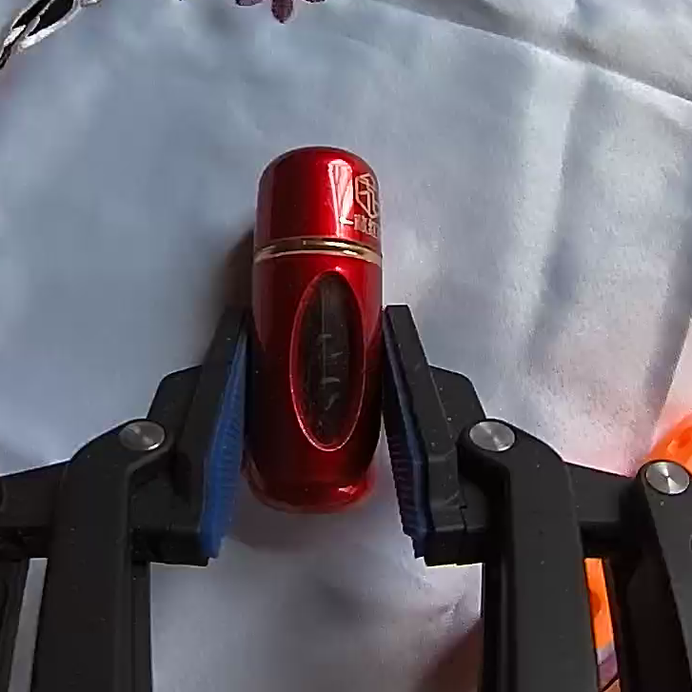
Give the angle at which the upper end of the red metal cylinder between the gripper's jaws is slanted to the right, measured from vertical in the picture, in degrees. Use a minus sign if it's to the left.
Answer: 3
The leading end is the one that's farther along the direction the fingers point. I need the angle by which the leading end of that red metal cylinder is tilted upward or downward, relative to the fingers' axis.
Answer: Upward by 53°.
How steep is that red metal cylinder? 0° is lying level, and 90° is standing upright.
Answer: 4°.
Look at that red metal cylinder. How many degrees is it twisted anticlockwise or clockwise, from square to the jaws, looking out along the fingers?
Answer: Clockwise by 3°.
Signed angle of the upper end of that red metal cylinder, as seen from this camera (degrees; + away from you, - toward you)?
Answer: 7
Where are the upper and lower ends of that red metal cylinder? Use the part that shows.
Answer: x=322, y=147 and x=305, y=510
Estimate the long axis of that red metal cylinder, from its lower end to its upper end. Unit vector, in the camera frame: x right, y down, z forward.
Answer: (0.03, -1.00, 0.09)
